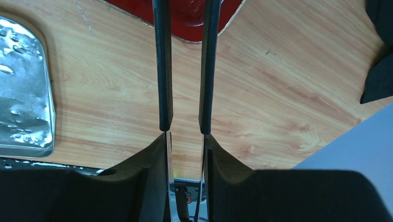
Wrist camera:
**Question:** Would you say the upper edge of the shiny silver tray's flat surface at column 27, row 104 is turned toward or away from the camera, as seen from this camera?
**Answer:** Toward

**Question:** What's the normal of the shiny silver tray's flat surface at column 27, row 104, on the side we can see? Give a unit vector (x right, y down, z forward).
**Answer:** x=0.16, y=0.69, z=-0.70

